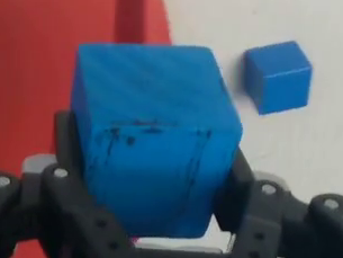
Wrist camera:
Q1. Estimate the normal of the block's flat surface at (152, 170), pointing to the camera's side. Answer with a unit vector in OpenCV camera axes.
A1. (0.18, 0.59, -0.78)

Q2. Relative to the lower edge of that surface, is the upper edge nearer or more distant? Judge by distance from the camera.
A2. Nearer.

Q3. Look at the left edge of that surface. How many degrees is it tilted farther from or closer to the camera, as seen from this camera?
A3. Closer to the camera by 12 degrees.

